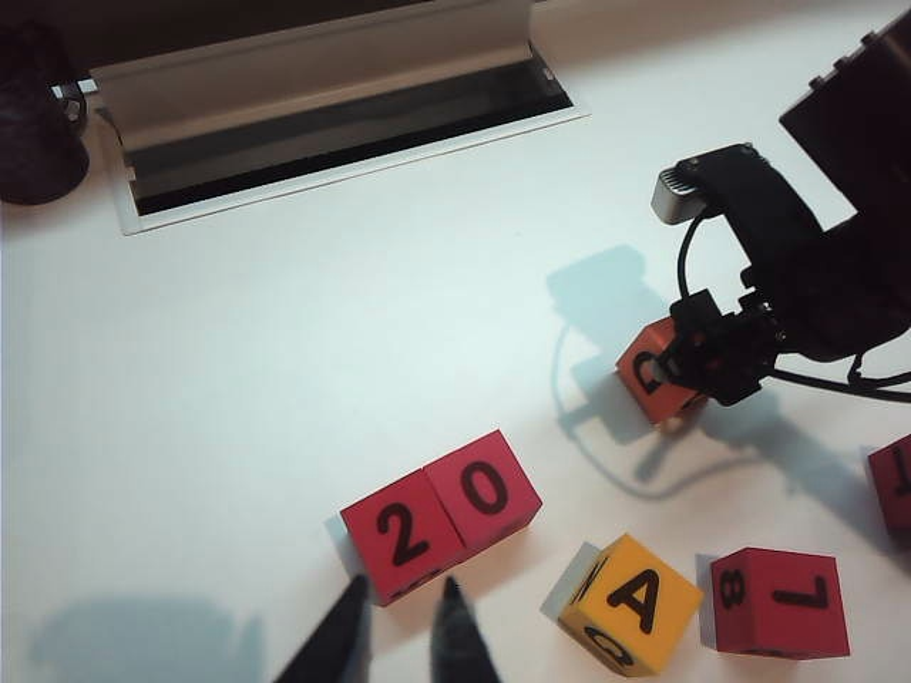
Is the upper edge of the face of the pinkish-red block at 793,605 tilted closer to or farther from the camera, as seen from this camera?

Farther.

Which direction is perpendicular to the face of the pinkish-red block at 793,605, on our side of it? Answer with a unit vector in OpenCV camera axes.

x=0.05, y=-0.47, z=-0.88

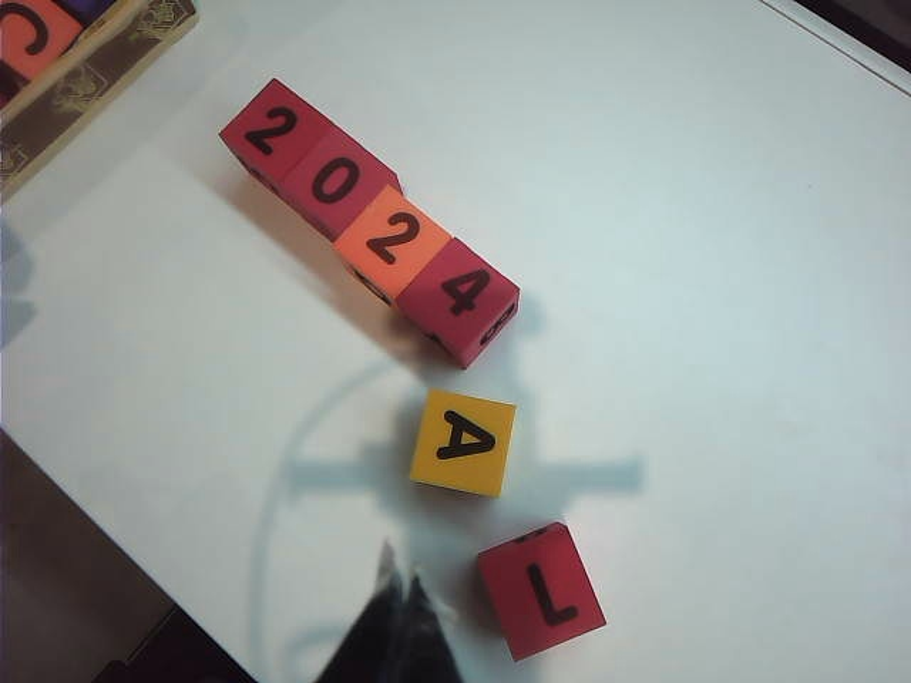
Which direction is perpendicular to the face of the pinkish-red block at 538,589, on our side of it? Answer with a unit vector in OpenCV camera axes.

x=-0.06, y=-0.23, z=-0.97

